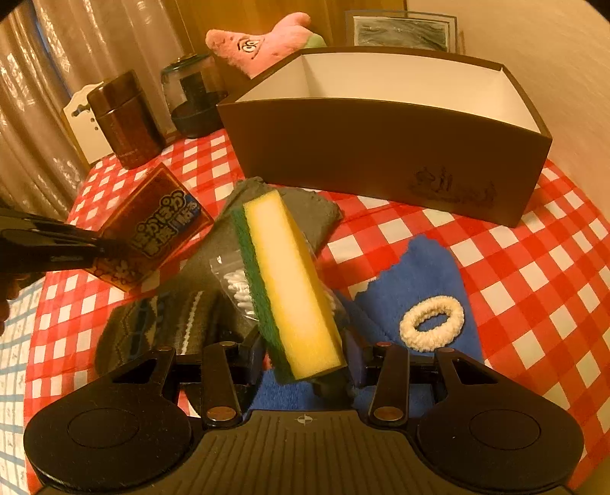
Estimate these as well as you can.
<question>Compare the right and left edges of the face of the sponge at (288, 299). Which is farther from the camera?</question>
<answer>left</answer>
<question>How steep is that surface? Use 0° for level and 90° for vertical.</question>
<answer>15°</answer>
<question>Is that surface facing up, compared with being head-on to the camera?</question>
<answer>yes</answer>
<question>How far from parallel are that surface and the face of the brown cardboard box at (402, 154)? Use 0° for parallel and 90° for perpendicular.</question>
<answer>76°</answer>
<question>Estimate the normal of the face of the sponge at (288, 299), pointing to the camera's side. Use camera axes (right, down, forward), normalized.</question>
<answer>[-0.20, -0.39, -0.90]</answer>
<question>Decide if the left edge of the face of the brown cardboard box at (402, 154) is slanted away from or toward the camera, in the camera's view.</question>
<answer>away</answer>
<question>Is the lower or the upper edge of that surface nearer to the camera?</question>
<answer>upper</answer>
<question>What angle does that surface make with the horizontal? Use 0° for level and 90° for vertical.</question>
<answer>89°</answer>
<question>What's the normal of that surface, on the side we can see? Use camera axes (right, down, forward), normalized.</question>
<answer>[-0.37, 0.77, -0.51]</answer>
